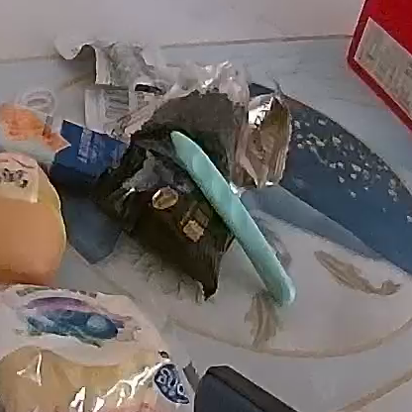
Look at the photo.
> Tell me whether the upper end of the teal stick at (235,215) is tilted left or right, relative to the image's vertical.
Left.
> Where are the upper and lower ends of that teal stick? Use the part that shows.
(175,129) and (291,303)
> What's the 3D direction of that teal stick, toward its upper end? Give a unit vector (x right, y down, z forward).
(-0.57, -0.82, 0.02)
